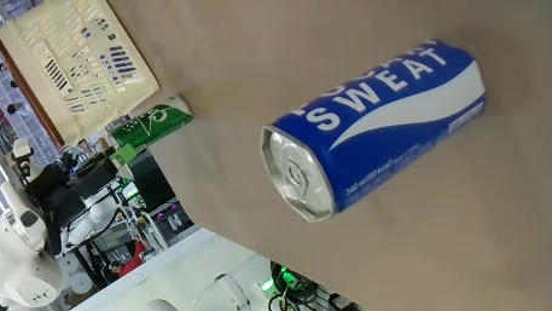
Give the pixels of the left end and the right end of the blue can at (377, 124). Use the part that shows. (277, 189) and (476, 62)
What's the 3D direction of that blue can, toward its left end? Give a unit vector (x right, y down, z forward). (-0.77, 0.49, -0.39)
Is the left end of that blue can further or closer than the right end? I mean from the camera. closer
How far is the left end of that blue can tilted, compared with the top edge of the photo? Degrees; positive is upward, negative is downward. -32
